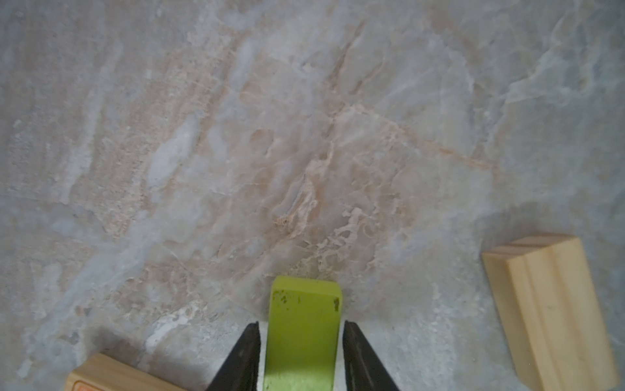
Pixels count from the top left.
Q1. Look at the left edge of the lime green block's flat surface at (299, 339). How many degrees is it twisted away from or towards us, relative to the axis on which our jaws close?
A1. away by 3 deg

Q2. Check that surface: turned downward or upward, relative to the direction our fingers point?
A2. up

